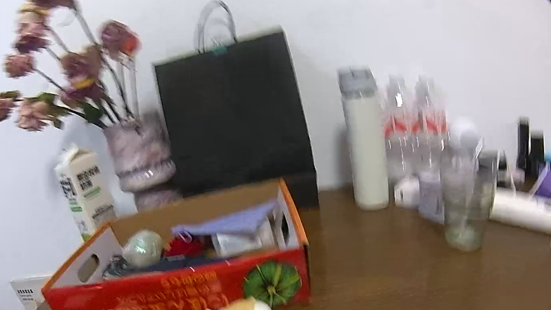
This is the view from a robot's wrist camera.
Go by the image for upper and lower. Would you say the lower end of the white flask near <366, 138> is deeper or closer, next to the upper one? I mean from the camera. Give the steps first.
Ends: lower <372, 209>; upper <354, 68>
Axis, upper to lower (right, down, forward): x=0.18, y=0.97, z=0.18
Result: deeper

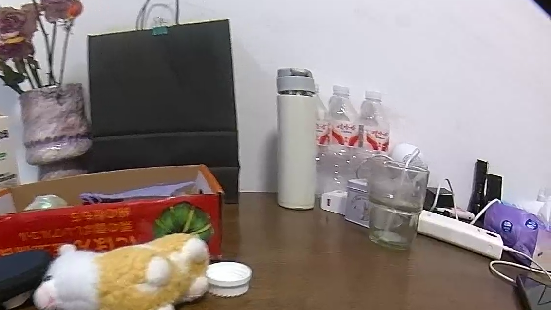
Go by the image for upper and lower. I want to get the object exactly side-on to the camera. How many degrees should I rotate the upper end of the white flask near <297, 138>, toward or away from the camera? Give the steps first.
Ends: upper <294, 68>; lower <297, 209>
Axis, lower to upper (right, down, forward): x=0.01, y=-1.00, z=-0.08
Result: turn it 2 deg away from the camera

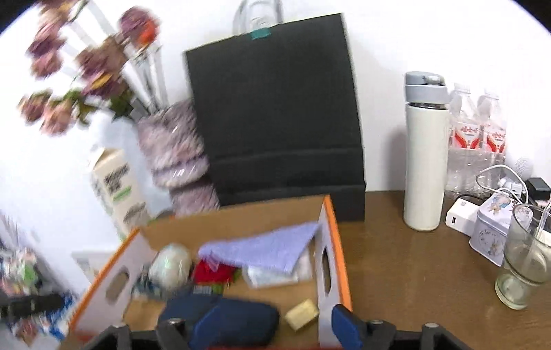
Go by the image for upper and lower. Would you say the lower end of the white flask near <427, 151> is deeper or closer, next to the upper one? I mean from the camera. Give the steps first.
Ends: lower <418, 230>; upper <426, 72>
Axis, upper to lower (right, down, forward): x=0.18, y=0.92, z=0.35
Result: deeper

